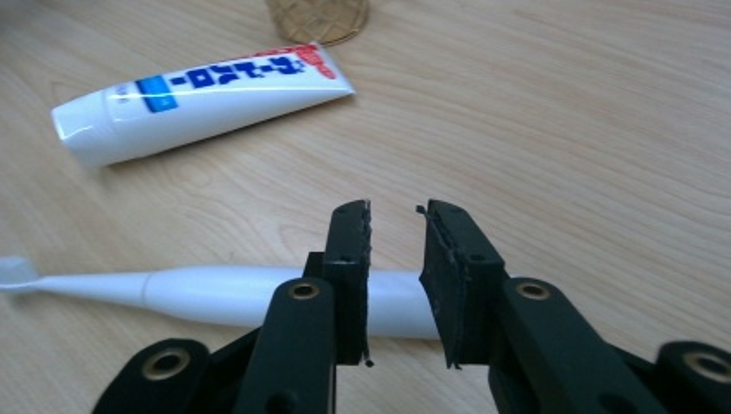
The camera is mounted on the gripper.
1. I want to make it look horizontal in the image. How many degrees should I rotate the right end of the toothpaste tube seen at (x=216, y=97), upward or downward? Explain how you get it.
Ends: right (x=346, y=62); left (x=61, y=140)
Result: turn it down by 15 degrees
